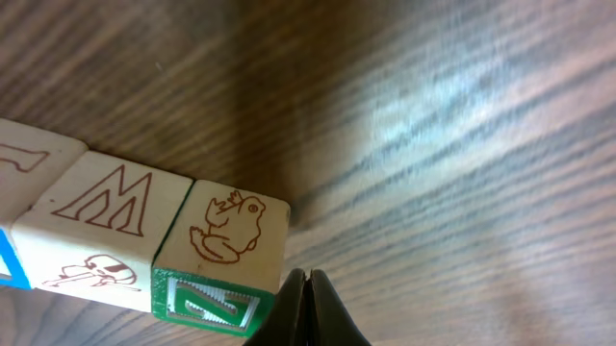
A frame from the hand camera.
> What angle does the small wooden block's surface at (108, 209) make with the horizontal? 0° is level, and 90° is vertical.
84°
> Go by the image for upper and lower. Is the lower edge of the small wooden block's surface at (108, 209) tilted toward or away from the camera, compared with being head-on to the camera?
Toward the camera
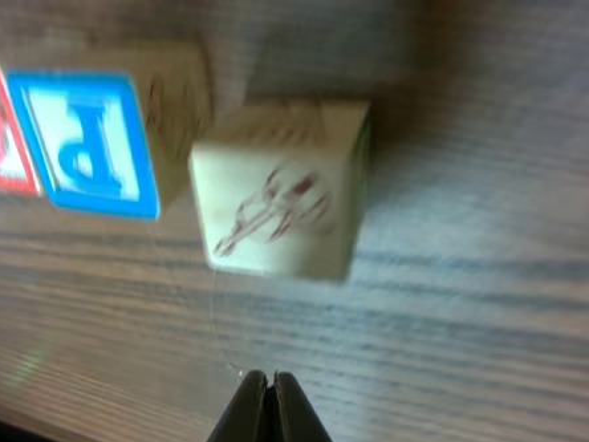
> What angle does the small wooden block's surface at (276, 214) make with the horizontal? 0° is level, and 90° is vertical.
3°
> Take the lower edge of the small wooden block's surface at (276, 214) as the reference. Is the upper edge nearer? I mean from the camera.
Yes
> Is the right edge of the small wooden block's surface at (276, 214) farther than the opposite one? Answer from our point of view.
No
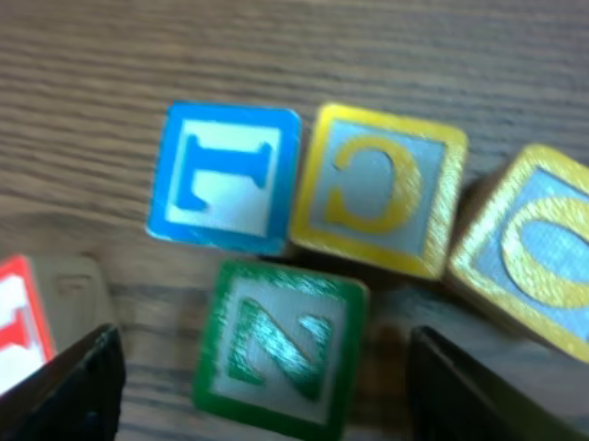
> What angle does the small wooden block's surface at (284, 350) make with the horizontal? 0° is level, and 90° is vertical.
2°
